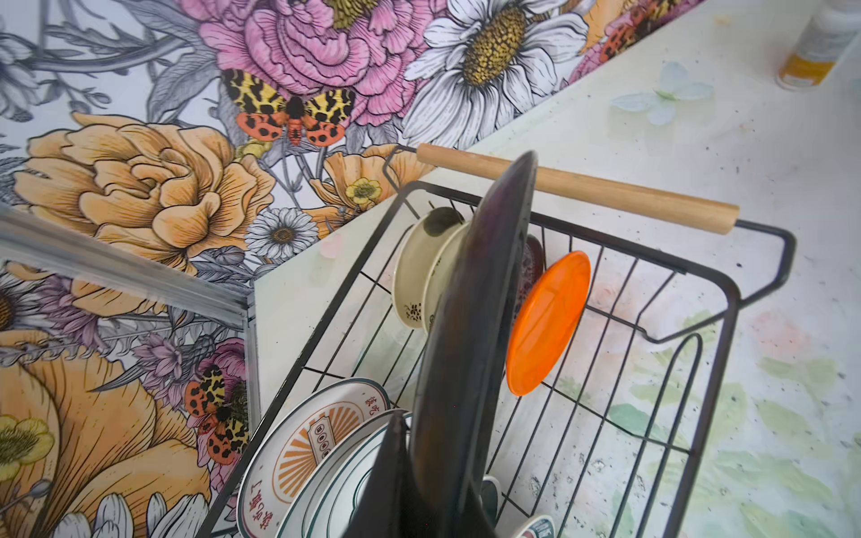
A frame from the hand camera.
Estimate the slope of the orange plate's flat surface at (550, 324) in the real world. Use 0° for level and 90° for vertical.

75°.

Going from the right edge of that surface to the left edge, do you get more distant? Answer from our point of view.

No.

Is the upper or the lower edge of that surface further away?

Lower.

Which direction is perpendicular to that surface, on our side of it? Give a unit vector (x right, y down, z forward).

[0.65, 0.32, -0.69]

